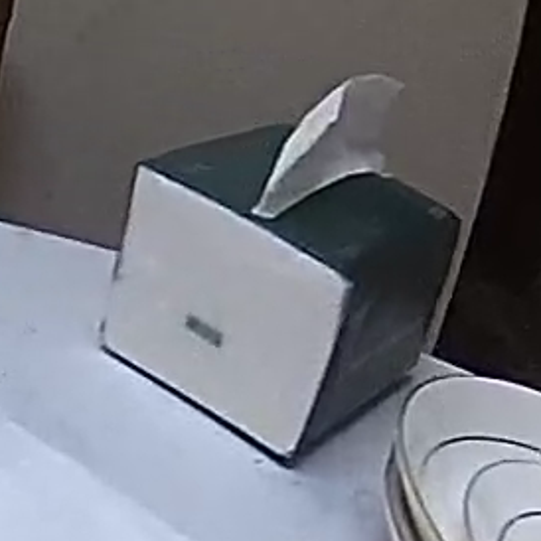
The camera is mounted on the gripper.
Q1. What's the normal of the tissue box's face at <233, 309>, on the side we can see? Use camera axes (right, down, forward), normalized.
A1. [-0.40, 0.21, -0.89]

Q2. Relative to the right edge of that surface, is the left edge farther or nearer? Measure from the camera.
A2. farther

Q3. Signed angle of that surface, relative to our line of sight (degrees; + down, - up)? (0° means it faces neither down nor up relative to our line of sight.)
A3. 15

